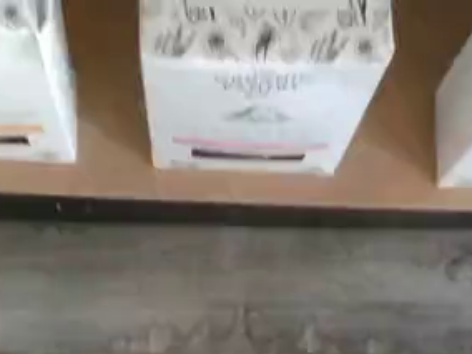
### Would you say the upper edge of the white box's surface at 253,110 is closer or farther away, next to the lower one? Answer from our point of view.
closer

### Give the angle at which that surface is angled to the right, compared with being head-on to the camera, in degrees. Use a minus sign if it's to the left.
-1

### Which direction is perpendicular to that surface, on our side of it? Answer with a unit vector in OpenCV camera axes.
x=-0.01, y=0.96, z=-0.28

